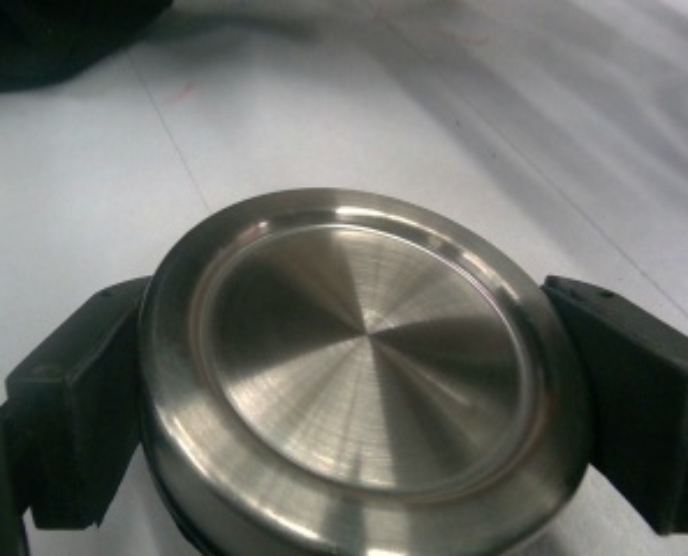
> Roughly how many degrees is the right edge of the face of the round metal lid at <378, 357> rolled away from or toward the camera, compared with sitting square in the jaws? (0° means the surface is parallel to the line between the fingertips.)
away by 3 degrees
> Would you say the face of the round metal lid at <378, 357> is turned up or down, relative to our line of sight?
up
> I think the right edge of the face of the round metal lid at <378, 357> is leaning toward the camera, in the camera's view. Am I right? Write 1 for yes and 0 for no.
0
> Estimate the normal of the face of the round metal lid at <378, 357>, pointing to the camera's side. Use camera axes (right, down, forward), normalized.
x=0.13, y=-0.56, z=-0.82
